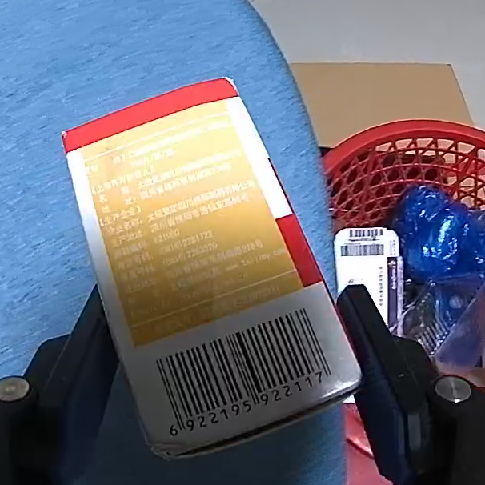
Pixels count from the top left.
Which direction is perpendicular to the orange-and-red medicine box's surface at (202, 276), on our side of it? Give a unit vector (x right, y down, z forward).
[0.01, -0.31, -0.95]
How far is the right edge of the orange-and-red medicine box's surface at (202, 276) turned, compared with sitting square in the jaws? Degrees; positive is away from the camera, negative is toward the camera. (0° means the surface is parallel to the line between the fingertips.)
-2
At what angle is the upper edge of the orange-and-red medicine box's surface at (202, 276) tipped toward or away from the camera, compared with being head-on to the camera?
14° away
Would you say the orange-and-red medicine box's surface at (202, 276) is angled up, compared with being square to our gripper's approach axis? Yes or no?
yes
